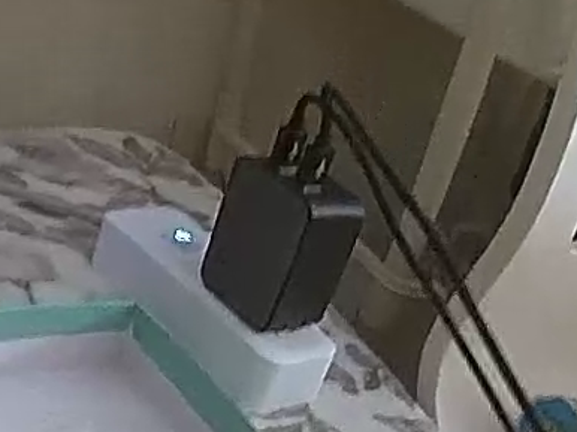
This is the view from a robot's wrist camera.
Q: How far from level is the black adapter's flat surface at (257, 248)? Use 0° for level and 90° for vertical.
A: 88 deg.
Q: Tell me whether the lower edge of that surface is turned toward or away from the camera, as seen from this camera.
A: Away from the camera.
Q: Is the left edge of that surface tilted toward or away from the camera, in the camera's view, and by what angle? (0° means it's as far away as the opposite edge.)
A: Away from the camera by 40 deg.
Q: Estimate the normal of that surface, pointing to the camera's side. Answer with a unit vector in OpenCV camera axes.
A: x=-0.61, y=0.10, z=-0.79
